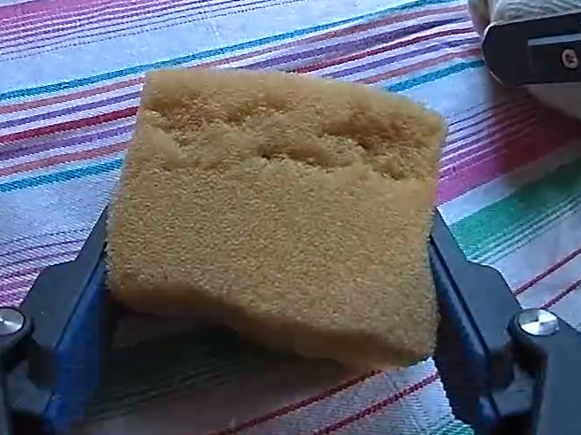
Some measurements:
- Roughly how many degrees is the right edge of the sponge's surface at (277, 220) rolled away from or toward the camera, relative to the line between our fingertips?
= 0 degrees
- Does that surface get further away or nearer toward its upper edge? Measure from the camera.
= Further away
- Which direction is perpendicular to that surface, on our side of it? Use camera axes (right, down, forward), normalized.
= x=0.04, y=-0.44, z=-0.90
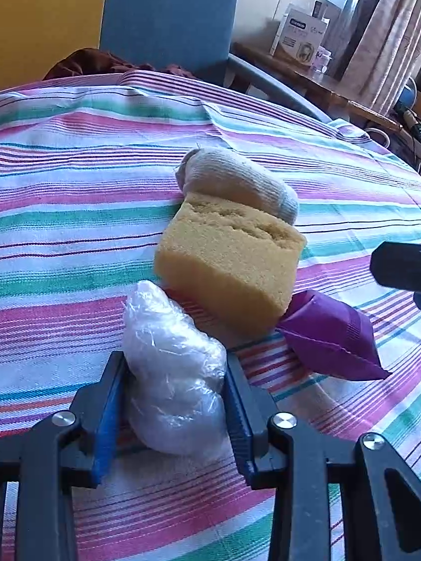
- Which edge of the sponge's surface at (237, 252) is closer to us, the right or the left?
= Left
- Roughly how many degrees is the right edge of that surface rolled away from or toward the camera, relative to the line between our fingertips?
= 6 degrees away
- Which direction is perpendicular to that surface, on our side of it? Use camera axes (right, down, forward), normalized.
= x=0.21, y=-0.67, z=-0.71
